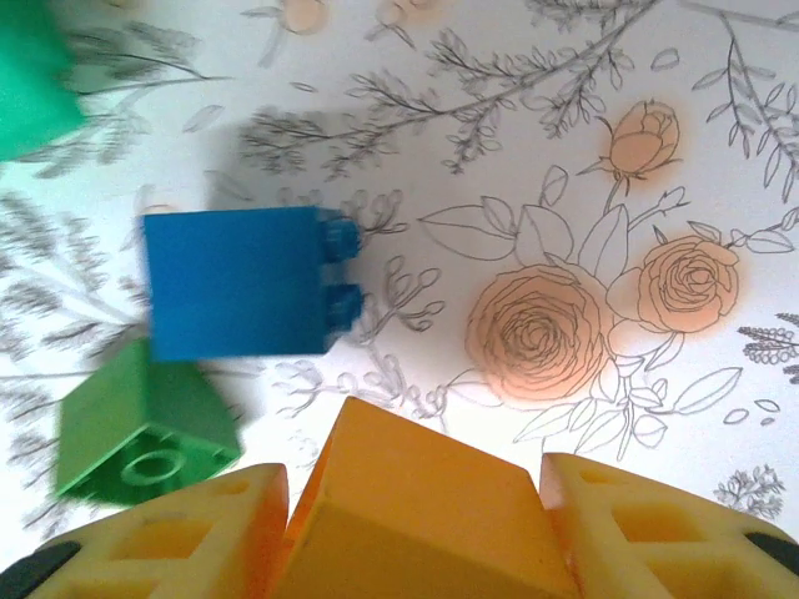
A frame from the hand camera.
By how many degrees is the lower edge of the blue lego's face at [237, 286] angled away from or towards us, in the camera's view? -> 8° away from us
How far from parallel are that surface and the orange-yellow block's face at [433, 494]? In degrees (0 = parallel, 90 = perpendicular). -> 86°
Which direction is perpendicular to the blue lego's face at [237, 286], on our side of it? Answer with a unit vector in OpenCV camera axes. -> x=-0.06, y=0.15, z=-0.99
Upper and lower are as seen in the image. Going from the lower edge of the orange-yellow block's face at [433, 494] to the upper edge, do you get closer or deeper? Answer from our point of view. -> Deeper
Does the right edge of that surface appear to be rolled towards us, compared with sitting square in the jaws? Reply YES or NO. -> NO
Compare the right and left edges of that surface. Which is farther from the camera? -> The right edge
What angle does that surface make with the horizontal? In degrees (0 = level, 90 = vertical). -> 86°
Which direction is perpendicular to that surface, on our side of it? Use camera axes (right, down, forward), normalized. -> x=0.43, y=-0.87, z=-0.24
